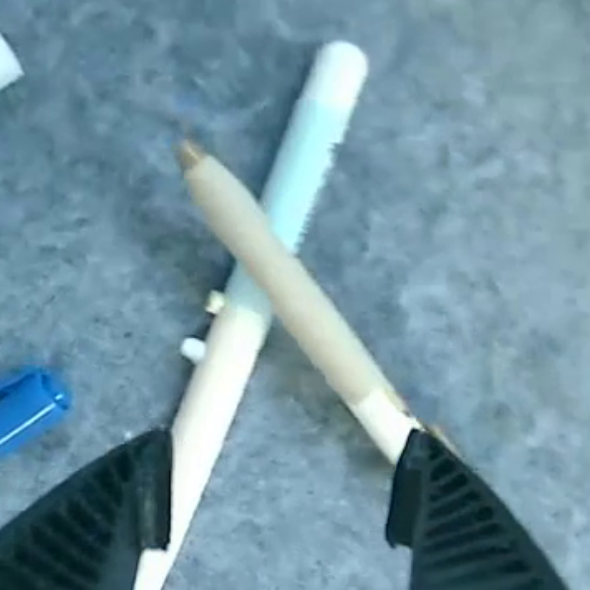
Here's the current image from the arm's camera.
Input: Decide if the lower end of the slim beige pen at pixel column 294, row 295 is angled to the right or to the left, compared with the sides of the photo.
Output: to the right
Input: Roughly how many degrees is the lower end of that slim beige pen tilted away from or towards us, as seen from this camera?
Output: 16° away from us
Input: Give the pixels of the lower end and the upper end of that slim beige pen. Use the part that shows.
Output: column 409, row 450 and column 181, row 144
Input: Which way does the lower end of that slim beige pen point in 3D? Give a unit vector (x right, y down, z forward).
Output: (0.58, 0.78, 0.26)
